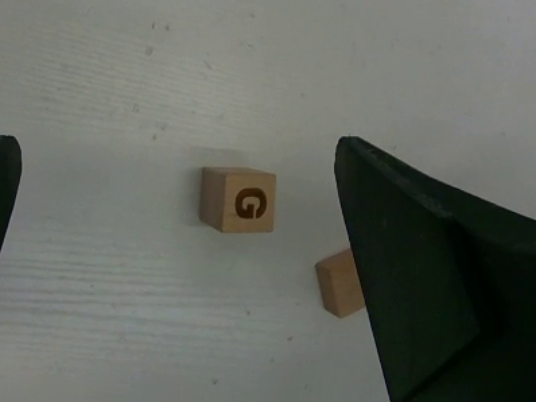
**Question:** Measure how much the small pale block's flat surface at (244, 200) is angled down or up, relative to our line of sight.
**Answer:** 8 deg down

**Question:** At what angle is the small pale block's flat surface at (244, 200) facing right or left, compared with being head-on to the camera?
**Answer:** 27 deg right

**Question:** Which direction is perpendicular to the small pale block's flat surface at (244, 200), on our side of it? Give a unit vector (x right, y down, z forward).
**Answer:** [0.49, 0.12, -0.87]

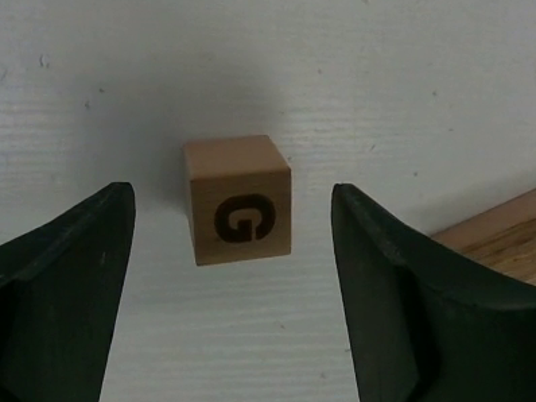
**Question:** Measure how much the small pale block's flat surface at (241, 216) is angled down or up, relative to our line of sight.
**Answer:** 26 deg down

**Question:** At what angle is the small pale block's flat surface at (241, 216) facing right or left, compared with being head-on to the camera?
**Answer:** 13 deg right

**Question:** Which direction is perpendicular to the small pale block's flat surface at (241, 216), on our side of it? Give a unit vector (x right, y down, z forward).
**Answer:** [0.25, 0.41, -0.88]

